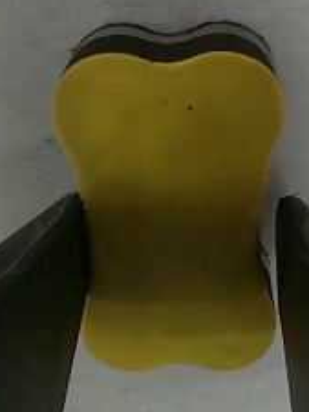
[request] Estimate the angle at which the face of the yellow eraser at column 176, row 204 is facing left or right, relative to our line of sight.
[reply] Left by 2 degrees
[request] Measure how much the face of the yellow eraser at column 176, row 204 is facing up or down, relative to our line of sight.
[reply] Down by 31 degrees
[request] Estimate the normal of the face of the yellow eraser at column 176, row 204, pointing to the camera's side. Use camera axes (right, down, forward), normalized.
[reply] (-0.06, 0.52, -0.85)
